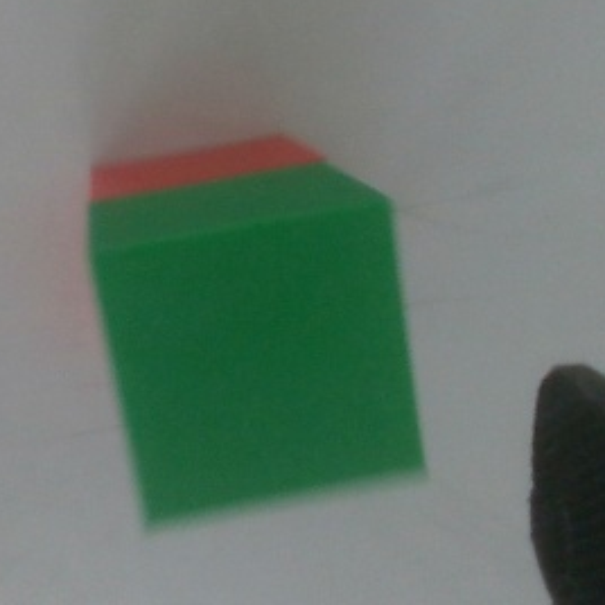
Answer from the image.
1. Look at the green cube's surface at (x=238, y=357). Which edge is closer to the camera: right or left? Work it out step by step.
Normal (right, down, forward): (0.25, 0.32, -0.91)
Result: left
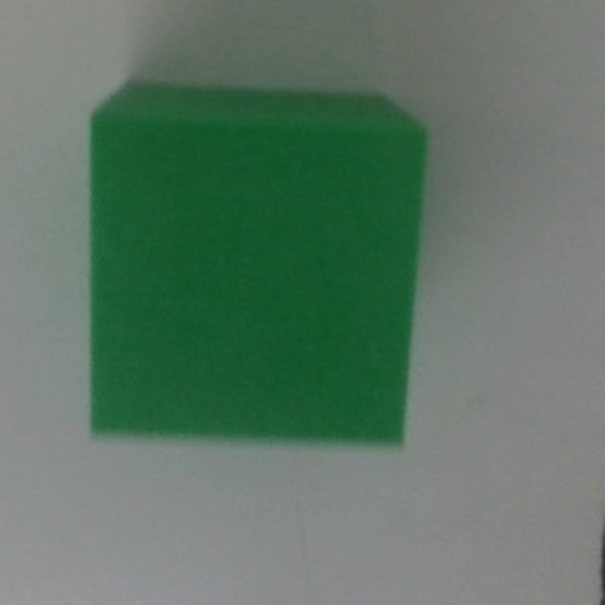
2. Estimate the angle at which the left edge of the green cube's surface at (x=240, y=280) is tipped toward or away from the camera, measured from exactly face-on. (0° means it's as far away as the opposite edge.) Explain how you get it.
Normal (right, down, forward): (0.06, 0.25, -0.97)
Result: 0 deg
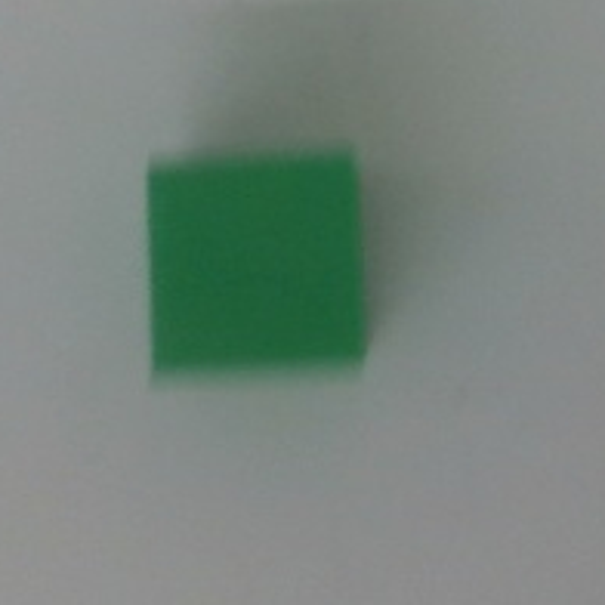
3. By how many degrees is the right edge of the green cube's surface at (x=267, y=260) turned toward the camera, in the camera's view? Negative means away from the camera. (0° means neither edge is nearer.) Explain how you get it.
Normal (right, down, forward): (-0.07, 0.03, -1.00)
Result: 5
